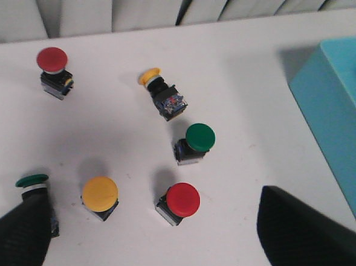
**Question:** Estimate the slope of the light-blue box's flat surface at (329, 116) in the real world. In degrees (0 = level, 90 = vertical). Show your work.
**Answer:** Normal (right, down, forward): (-0.95, 0.22, -0.21)
Up: (0.20, -0.41, -0.89)
Result: 84 deg

